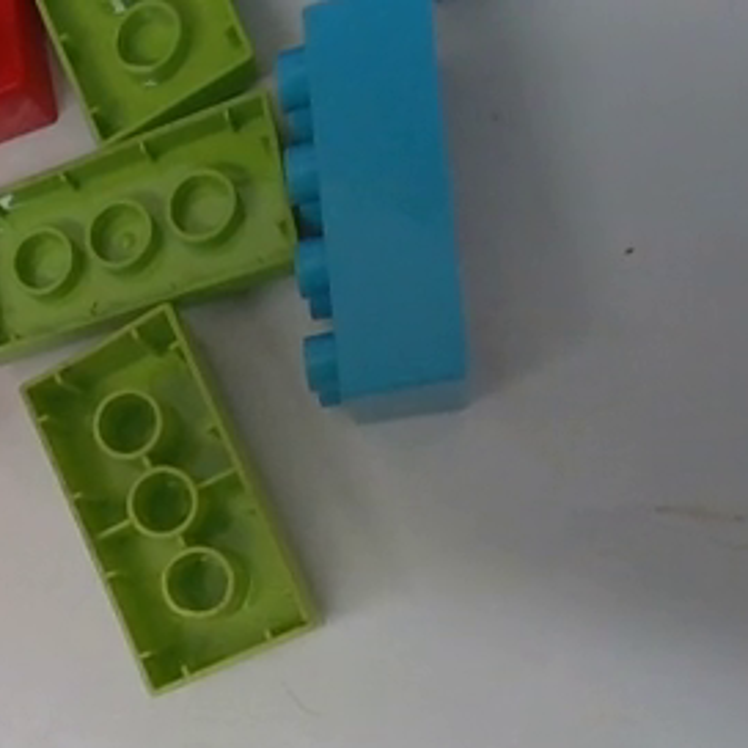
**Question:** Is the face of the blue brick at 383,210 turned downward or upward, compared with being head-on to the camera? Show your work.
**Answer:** Normal (right, down, forward): [-0.07, -0.16, -0.99]
Result: Up.

